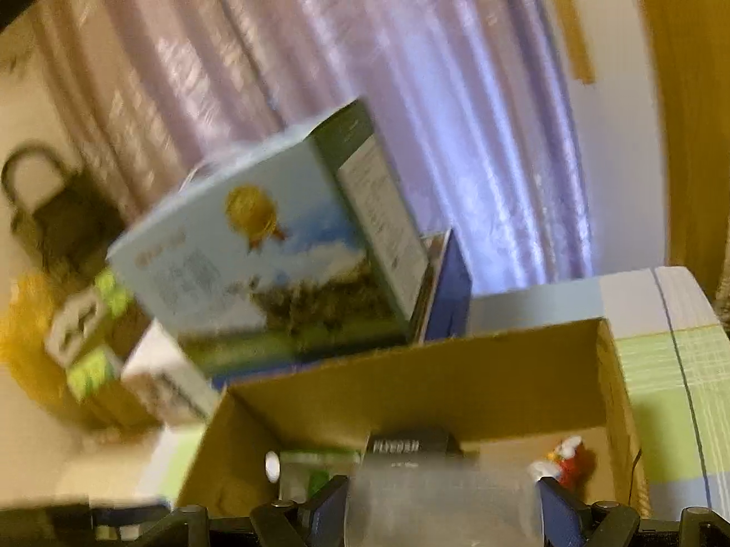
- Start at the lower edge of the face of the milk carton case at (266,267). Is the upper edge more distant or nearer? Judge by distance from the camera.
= Nearer
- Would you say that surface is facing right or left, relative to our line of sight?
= Left
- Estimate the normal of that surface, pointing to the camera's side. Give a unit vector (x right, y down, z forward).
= x=-0.26, y=0.57, z=-0.78
